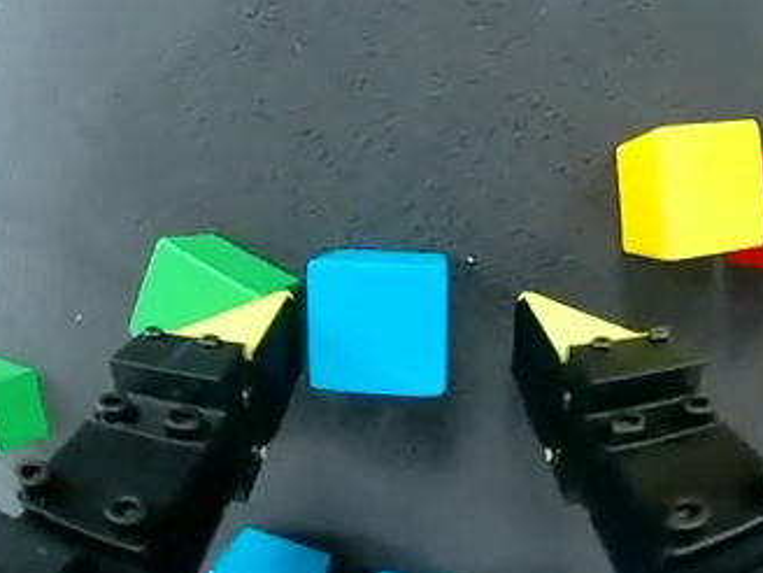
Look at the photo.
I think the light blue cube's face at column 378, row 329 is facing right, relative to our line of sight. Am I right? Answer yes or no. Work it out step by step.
Normal (right, down, forward): x=-0.15, y=0.14, z=-0.98
Result: no
